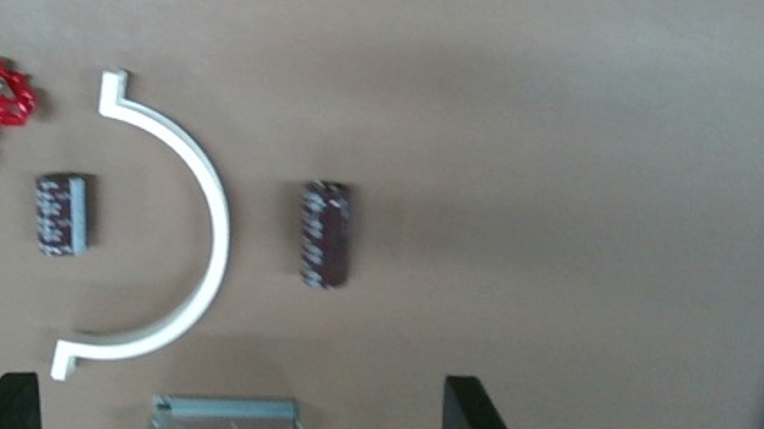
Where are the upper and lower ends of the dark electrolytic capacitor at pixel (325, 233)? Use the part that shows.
(326, 180) and (325, 286)
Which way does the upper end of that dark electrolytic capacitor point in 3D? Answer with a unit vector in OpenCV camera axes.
(0.03, -0.98, -0.21)
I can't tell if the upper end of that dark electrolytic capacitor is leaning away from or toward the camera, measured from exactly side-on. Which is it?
toward
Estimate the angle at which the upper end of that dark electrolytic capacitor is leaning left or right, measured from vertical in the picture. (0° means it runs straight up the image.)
1 degree right
